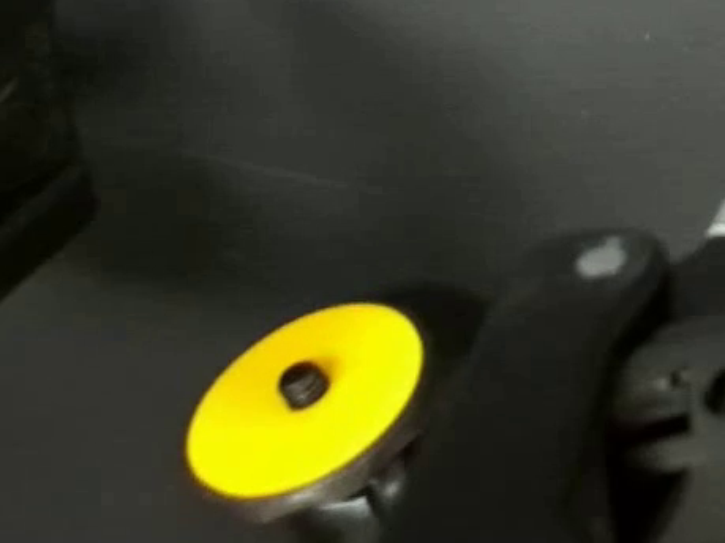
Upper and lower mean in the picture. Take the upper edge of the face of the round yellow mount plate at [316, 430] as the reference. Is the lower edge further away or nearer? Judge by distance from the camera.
nearer
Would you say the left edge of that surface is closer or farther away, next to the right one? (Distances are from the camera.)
farther away
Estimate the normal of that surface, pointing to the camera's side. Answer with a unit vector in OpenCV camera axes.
(-0.38, -0.64, -0.67)
